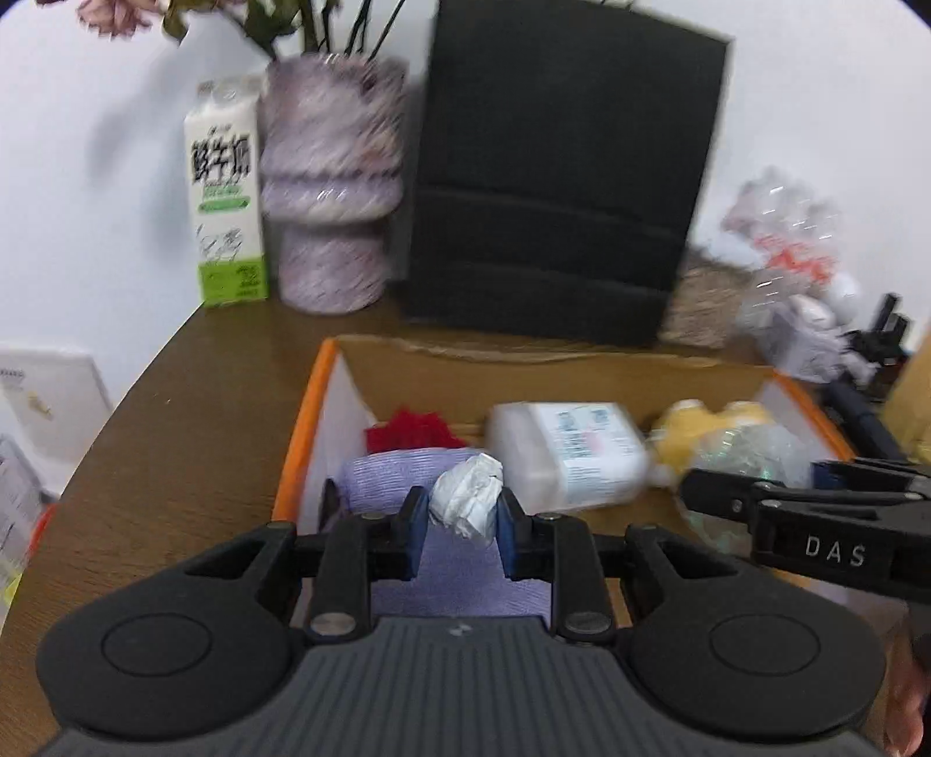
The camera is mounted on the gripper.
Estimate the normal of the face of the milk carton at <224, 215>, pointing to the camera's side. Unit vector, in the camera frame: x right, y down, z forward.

x=0.24, y=0.59, z=-0.77

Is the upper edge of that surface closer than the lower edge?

Yes.

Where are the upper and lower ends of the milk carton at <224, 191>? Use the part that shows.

<222, 79> and <237, 304>

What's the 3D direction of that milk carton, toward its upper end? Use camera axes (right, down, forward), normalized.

x=0.10, y=-0.81, z=-0.57

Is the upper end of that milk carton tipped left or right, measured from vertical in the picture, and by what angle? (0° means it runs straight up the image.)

4 degrees left.

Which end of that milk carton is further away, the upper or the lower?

The lower end.

